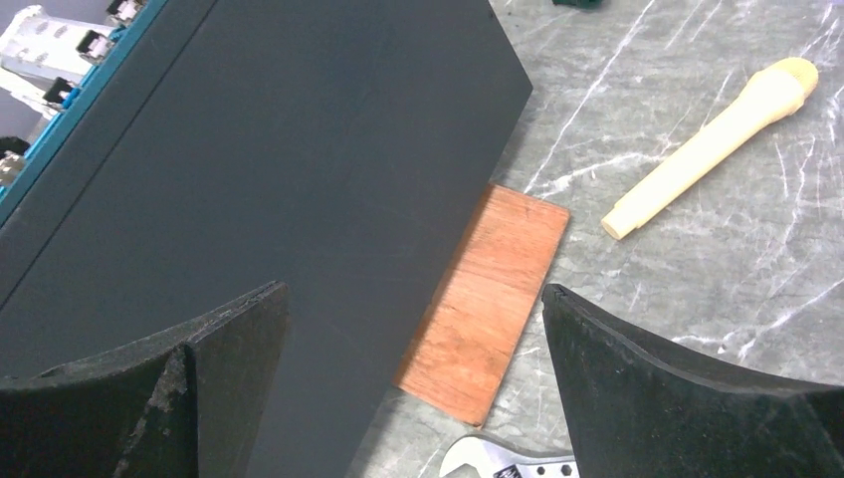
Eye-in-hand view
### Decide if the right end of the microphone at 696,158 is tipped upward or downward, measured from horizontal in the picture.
upward

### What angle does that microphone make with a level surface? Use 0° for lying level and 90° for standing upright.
5 degrees

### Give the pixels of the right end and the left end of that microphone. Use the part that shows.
811,63 and 607,232

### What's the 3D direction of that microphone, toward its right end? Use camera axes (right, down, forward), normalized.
[0.76, -0.64, -0.05]

